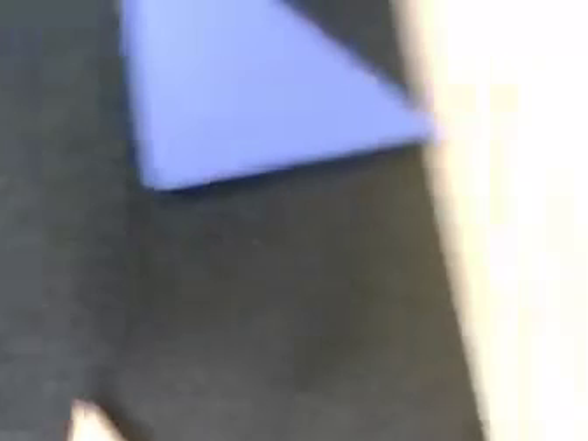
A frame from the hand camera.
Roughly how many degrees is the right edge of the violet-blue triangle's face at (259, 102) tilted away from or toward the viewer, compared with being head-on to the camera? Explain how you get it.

Normal (right, down, forward): (0.18, 0.07, -0.98)
Result: 8 degrees away

